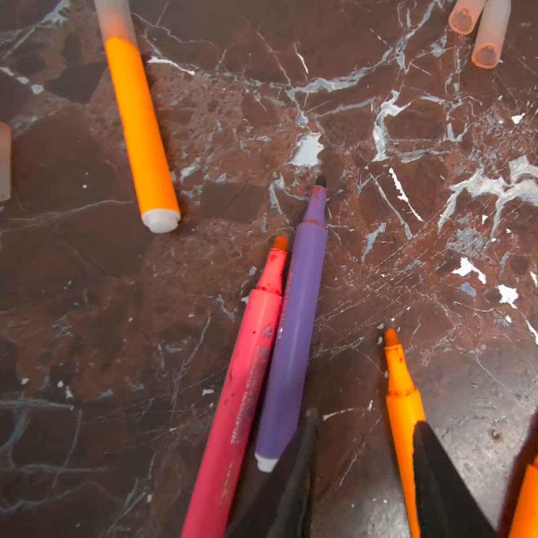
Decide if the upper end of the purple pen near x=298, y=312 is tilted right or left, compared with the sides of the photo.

Right

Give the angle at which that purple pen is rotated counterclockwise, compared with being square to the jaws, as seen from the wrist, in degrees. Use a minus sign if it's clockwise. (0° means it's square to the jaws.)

-11

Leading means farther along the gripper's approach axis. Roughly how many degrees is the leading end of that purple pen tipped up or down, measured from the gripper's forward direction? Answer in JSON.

{"direction": "up", "degrees": 53}

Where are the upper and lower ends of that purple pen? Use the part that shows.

x=322, y=176 and x=270, y=472

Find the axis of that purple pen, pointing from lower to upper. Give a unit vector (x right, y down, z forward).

[0.20, -0.97, 0.12]

